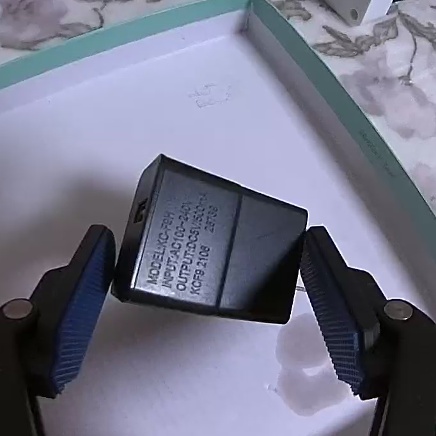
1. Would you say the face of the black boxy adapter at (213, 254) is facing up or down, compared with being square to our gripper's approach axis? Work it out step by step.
Normal (right, down, forward): [0.38, -0.09, -0.92]
Fingers: [-0.04, -0.47, 0.88]
Result: up
